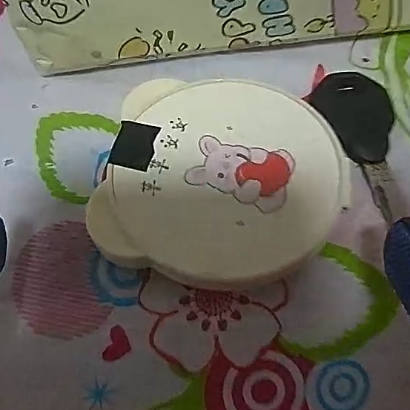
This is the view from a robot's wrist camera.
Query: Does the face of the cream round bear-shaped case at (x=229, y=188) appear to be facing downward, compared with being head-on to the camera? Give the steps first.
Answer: Normal (right, down, forward): (-0.03, -0.44, -0.90)
Result: no
